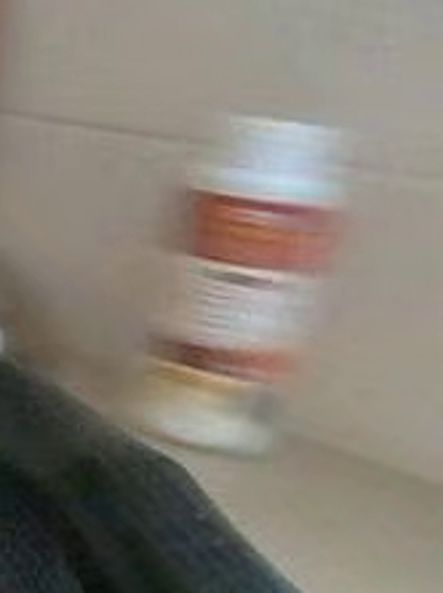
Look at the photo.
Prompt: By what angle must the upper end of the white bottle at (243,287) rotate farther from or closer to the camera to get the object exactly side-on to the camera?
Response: turn it farther from the camera by 5 deg

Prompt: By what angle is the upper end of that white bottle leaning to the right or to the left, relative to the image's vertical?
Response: right by 16 deg

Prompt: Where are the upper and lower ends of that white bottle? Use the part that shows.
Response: (291,121) and (197,446)

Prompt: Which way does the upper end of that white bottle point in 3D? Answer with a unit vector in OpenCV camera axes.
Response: [0.24, -0.97, -0.09]

